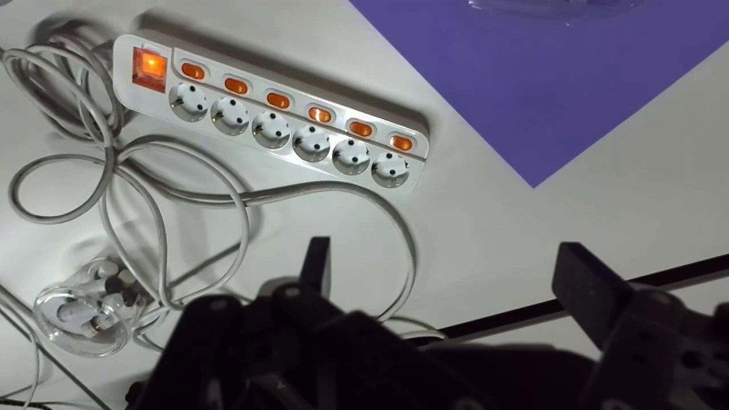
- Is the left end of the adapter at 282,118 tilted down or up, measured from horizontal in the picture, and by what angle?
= up by 19°
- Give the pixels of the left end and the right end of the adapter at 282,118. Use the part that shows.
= 110,59 and 424,166
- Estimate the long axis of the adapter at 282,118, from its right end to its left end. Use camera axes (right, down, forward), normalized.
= x=-0.94, y=-0.30, z=-0.16
